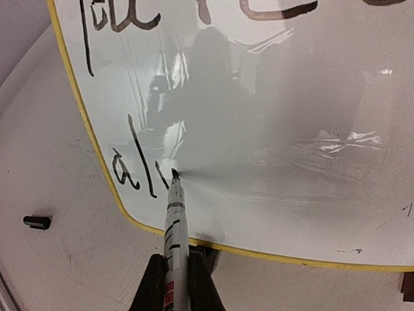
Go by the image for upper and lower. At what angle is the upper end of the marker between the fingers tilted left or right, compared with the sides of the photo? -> 0°.
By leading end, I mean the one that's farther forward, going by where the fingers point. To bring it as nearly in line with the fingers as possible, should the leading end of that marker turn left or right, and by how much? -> 0°.
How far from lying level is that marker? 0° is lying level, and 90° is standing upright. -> 32°.
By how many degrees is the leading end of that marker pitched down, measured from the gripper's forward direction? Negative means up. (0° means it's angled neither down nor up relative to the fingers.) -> -1
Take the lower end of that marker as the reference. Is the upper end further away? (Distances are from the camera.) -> Yes.
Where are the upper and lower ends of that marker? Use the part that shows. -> column 176, row 168 and column 176, row 310
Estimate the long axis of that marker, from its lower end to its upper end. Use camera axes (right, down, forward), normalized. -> (-0.10, -0.52, 0.85)
